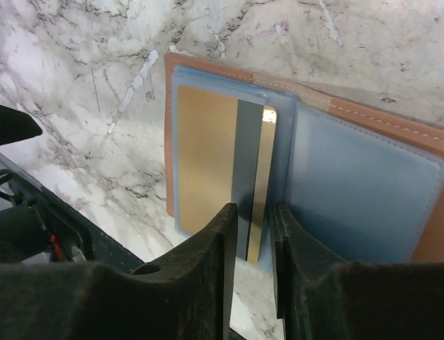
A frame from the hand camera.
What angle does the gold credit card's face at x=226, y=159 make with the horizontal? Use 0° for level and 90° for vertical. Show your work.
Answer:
Normal (right, down, forward): x=-0.61, y=0.33, z=-0.72
Up: x=-0.68, y=0.29, z=-0.67
Result: 5 deg
